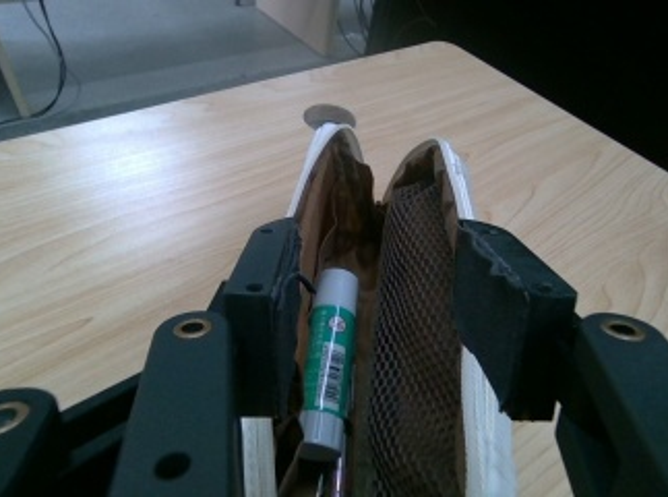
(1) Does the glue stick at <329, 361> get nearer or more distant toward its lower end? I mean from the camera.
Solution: nearer
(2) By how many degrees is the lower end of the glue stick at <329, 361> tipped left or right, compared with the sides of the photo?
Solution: 5° left
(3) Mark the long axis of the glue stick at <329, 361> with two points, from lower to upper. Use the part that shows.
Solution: <319, 461> and <337, 269>
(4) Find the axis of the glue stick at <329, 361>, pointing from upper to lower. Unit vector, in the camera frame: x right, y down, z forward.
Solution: [-0.08, 0.75, -0.65]
